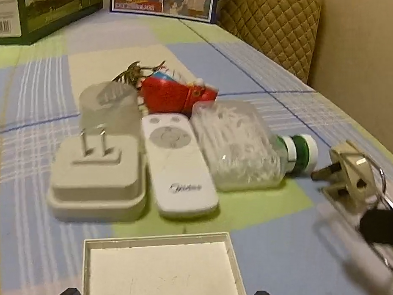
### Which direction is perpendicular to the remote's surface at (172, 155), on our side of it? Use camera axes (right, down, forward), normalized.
(0.05, -0.81, -0.58)

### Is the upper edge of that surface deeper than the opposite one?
yep

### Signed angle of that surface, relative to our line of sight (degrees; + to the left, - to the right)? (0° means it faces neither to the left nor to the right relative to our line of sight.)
0

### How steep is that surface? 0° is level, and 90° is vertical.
5 degrees

